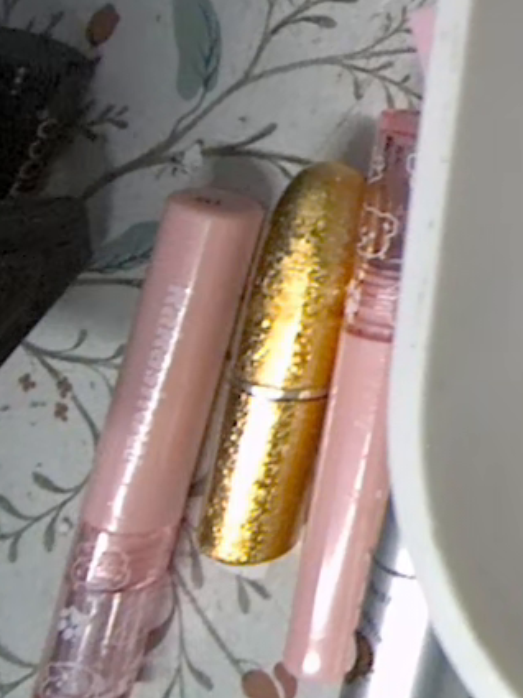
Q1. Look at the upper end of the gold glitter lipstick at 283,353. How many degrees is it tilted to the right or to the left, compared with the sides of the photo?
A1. 13° right

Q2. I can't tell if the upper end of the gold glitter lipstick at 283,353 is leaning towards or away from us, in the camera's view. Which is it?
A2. towards

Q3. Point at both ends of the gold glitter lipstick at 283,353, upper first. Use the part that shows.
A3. 327,161 and 236,563

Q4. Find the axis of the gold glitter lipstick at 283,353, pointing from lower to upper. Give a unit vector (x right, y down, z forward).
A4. (0.14, -0.92, -0.38)

